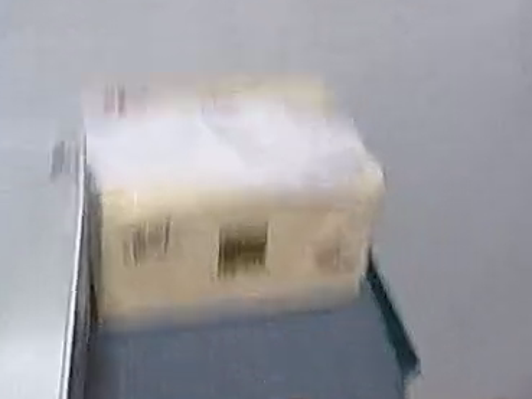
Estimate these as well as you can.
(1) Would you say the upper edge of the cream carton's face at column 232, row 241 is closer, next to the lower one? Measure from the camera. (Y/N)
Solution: Y
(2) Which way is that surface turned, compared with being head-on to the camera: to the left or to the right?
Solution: to the right
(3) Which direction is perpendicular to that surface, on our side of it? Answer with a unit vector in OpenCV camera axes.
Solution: (0.26, 0.64, -0.72)
